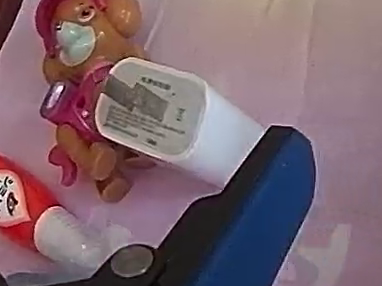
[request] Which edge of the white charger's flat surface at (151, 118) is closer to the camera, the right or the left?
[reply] right
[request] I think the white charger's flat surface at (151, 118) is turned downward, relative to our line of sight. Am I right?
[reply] no
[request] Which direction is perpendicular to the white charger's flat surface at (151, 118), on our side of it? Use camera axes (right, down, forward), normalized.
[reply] [-0.50, -0.26, -0.83]
